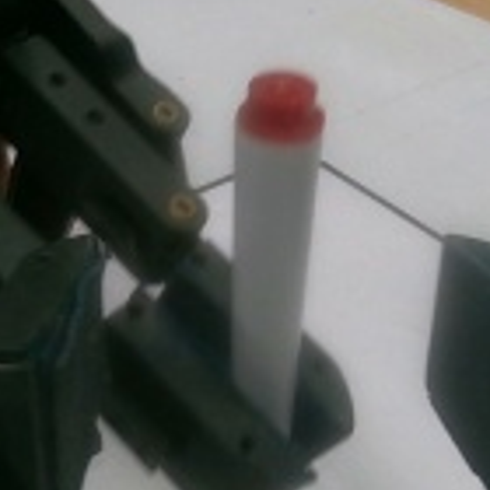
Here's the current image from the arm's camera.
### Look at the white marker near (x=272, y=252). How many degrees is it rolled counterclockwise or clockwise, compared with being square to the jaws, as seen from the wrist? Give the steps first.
Ends: lower (x=258, y=430); upper (x=285, y=72)
Axis, upper to lower (right, down, forward): [-0.04, 0.83, 0.55]
Fingers: [-0.05, -0.27, 0.96]
Result: 0°.

